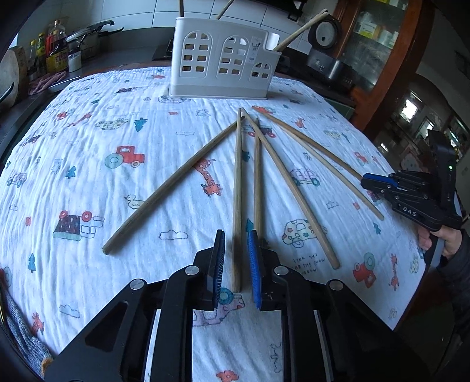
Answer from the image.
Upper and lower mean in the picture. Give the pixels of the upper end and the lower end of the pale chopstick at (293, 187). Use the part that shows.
(241, 109) and (336, 269)
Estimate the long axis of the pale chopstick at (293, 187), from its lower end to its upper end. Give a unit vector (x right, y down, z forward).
(-0.33, -0.80, 0.50)
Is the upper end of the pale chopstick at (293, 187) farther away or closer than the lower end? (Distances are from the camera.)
farther away
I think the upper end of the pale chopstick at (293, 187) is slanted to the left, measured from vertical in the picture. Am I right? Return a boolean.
true
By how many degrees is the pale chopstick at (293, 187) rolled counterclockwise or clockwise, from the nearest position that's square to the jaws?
CCW by 28°
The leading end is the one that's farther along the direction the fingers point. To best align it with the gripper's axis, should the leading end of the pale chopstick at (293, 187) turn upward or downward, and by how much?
turn it down by 42°
